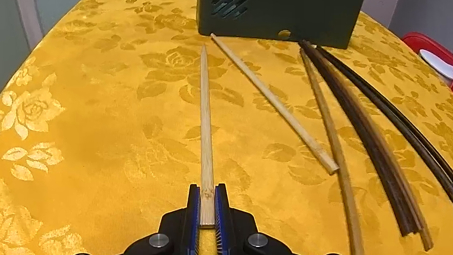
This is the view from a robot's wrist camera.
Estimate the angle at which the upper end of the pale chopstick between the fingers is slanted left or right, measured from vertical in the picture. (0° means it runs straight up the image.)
2° left.
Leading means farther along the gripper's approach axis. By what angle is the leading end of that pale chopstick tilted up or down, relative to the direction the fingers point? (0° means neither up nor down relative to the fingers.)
30° up.
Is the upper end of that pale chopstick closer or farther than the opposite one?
Farther.
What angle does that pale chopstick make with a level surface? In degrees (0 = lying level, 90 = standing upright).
1°.
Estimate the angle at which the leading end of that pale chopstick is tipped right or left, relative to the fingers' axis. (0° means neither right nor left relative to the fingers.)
1° left.
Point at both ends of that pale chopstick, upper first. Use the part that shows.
column 203, row 45 and column 208, row 227
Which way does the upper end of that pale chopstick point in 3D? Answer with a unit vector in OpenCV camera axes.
(-0.08, -0.70, 0.71)
